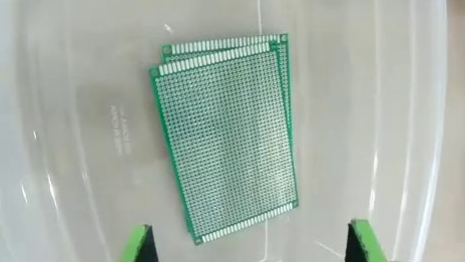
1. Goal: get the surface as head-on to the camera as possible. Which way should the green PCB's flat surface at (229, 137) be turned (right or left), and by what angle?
Turn it 20° left.
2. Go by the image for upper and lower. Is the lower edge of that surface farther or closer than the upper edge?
Farther.
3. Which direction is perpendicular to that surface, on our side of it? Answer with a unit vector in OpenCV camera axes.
(0.34, 0.25, -0.91)
